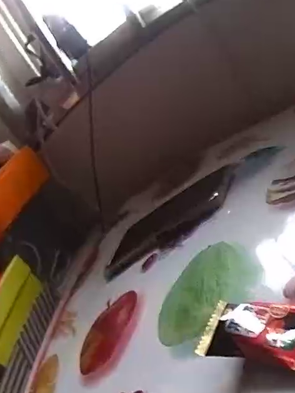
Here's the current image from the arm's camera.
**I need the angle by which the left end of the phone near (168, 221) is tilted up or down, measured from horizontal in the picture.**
36° down

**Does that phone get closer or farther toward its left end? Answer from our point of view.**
farther

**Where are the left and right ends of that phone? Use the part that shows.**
(102, 274) and (238, 175)

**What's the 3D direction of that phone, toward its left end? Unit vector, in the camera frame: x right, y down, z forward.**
[-0.71, 0.52, 0.48]

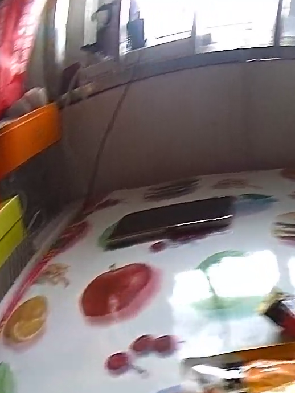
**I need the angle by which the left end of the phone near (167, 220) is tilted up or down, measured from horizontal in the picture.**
11° down

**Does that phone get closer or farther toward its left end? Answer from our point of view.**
farther

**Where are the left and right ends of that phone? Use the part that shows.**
(103, 236) and (233, 210)

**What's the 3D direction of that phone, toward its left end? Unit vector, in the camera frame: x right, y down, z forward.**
[-0.93, 0.15, 0.34]

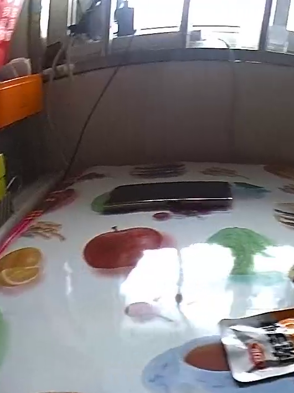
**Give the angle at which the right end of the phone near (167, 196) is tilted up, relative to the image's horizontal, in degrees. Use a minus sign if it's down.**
2

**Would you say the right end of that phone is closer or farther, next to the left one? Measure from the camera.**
closer

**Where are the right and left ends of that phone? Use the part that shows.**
(232, 196) and (103, 200)

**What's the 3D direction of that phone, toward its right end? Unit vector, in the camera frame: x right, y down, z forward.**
[0.98, -0.02, -0.19]

